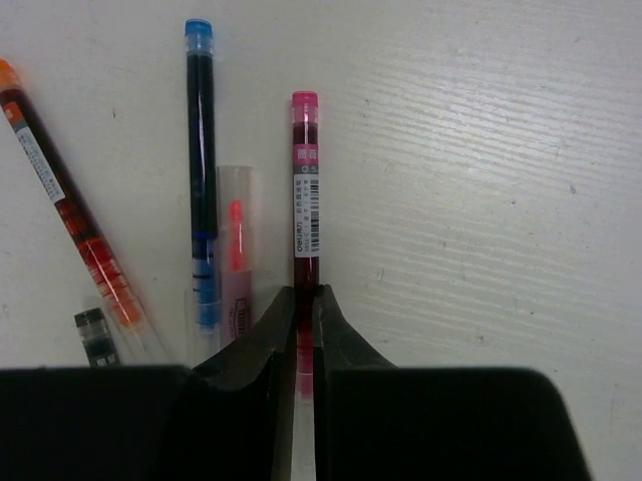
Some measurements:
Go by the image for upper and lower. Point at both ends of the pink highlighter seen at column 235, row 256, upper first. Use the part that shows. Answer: column 233, row 166 and column 238, row 347
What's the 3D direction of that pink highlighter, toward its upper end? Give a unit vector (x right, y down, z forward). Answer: [0.00, -0.99, -0.11]
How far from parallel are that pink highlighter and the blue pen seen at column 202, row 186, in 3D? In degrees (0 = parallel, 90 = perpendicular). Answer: 2°
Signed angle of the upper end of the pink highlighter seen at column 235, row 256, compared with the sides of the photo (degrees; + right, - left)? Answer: -2
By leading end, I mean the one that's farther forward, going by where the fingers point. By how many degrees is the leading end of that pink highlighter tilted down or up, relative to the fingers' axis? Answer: Up by 47°
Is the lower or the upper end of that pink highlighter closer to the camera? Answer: Upper
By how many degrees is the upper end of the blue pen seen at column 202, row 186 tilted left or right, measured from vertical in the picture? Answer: Left by 1°
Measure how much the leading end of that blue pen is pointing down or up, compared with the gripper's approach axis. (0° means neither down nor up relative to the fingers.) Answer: Up by 45°
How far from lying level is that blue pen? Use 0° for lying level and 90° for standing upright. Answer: 1°
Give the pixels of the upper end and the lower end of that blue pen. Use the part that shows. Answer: column 199, row 19 and column 207, row 336
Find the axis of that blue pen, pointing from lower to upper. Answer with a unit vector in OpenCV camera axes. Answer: [0.00, -1.00, -0.08]
